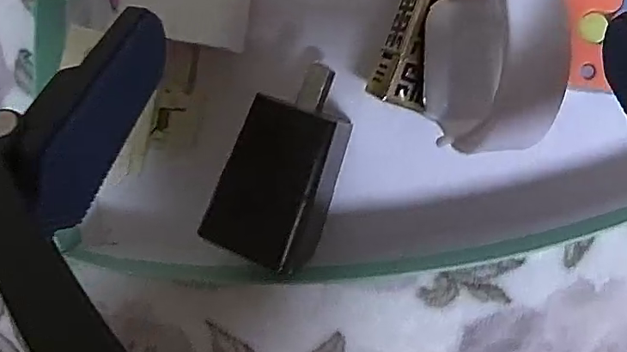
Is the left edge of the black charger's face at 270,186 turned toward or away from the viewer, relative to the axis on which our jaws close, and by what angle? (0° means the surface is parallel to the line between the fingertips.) away by 4 deg
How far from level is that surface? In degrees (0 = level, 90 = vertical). 5 deg
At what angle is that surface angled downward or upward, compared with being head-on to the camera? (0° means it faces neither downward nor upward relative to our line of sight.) down by 2 deg
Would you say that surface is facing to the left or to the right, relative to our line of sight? left
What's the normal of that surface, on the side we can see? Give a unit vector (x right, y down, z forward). (-0.18, 0.02, -0.98)
